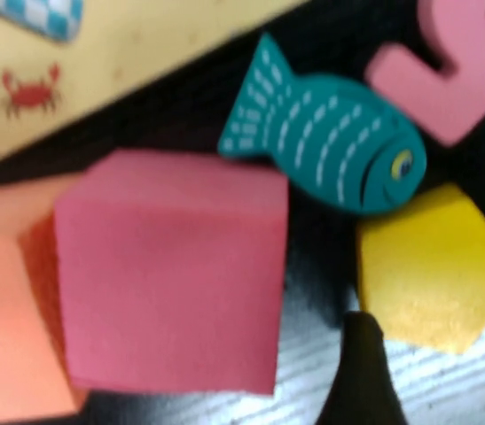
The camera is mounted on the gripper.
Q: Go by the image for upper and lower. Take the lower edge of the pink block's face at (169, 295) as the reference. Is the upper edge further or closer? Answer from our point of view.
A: closer
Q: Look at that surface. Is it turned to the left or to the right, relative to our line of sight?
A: left
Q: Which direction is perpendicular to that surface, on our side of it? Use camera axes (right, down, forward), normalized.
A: [-0.09, 0.30, -0.95]
